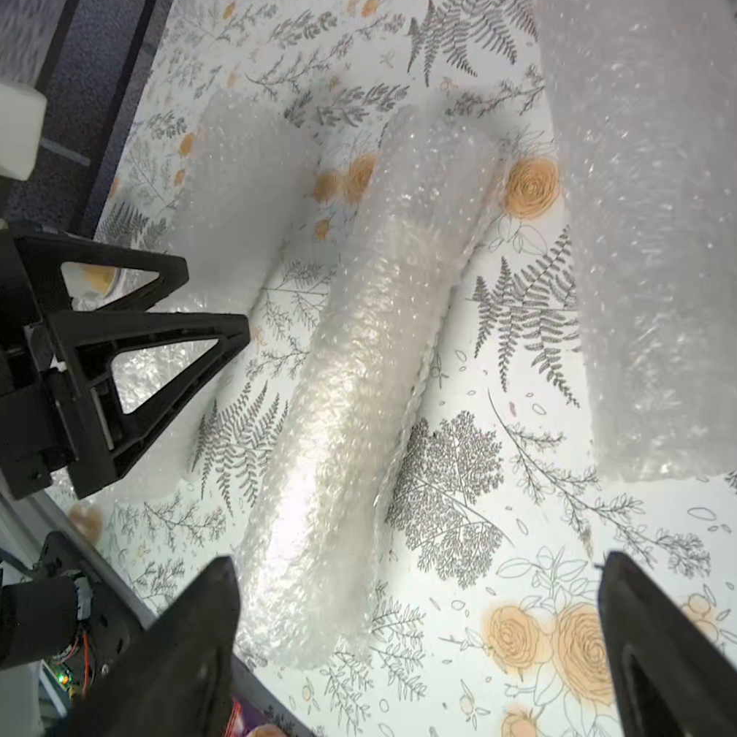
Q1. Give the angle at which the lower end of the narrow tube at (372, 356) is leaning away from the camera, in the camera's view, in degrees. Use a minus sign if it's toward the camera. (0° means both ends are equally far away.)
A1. 3

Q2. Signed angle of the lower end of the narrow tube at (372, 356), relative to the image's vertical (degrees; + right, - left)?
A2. -18

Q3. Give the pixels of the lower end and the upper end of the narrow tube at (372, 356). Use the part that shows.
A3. (272, 664) and (460, 89)

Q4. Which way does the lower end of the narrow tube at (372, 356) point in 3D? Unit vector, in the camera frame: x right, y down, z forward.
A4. (-0.33, 0.94, 0.06)

